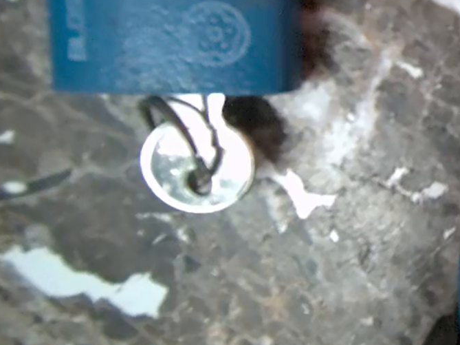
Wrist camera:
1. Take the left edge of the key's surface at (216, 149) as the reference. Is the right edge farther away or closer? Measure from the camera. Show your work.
Normal (right, down, forward): x=-0.41, y=0.31, z=-0.86
Result: closer
